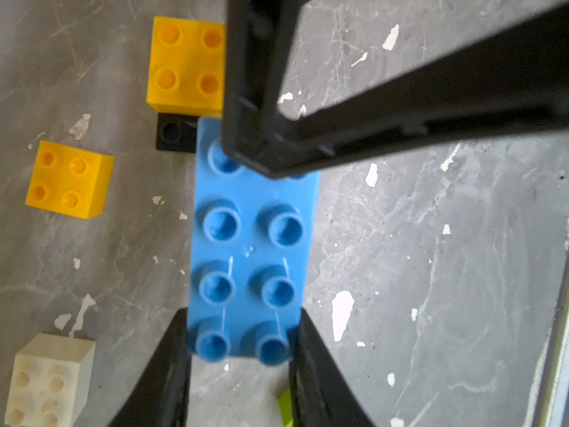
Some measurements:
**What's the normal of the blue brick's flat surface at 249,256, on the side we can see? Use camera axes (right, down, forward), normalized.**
[0.19, 0.30, -0.94]

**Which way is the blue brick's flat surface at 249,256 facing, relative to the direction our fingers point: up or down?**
Up

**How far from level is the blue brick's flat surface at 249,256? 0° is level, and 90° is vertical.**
10°

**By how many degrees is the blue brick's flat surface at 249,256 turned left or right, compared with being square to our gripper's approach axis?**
2° right

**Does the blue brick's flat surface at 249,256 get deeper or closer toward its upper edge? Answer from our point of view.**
Closer

